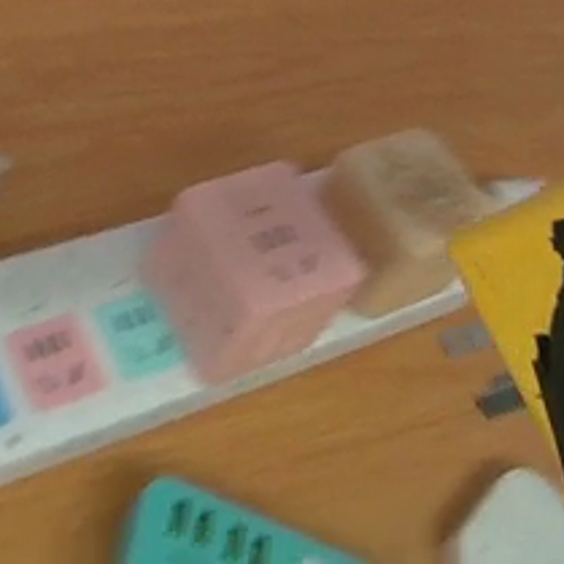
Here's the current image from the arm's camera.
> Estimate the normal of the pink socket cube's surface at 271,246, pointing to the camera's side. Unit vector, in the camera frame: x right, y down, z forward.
[0.39, -0.49, -0.78]
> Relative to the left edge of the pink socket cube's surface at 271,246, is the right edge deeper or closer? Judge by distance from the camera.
deeper
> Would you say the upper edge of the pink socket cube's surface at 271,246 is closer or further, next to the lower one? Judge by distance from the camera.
further
